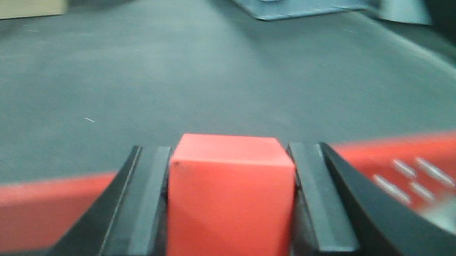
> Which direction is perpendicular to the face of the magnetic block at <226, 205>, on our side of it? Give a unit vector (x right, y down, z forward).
x=-0.02, y=0.24, z=-0.97
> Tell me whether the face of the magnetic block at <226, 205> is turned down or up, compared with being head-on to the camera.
down
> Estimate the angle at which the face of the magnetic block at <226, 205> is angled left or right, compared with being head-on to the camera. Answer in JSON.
{"direction": "left", "degrees": 2}
